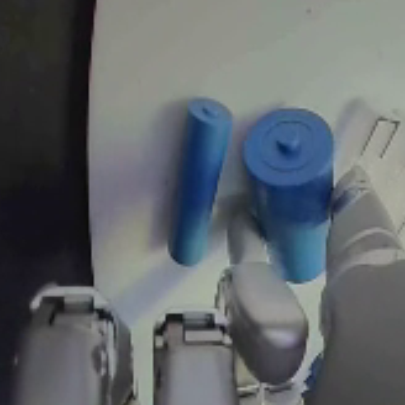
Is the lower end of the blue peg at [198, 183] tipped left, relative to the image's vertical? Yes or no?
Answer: yes
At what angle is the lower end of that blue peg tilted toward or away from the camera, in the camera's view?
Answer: 34 degrees away from the camera
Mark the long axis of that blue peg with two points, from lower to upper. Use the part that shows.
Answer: [185, 265] and [214, 100]
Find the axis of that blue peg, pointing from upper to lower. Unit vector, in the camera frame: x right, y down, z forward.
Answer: [-0.18, 0.80, 0.57]
